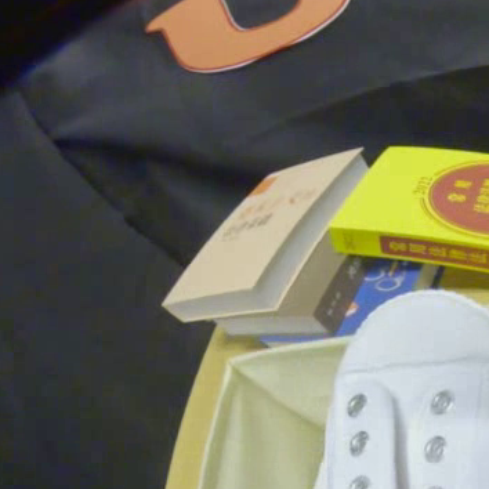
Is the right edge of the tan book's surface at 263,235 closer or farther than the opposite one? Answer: closer
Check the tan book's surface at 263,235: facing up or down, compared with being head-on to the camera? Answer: up
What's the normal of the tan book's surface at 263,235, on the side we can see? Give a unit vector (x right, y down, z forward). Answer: x=-0.60, y=-0.70, z=-0.38
